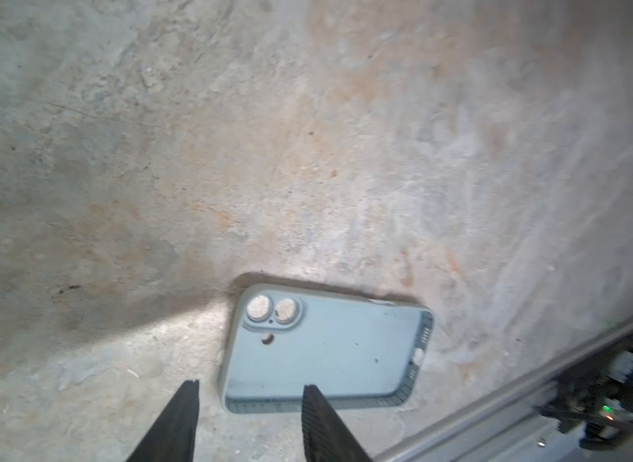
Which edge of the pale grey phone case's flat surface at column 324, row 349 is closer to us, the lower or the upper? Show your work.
Normal (right, down, forward): x=0.52, y=0.18, z=-0.83
Result: the upper edge
